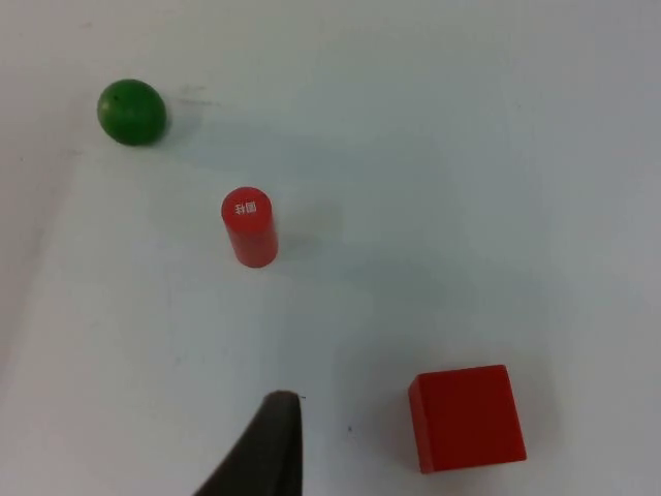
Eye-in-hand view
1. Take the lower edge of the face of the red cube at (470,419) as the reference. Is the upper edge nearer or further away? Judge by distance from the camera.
Further away.
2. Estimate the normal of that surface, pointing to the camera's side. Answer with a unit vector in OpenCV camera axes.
[-0.02, -0.40, -0.91]
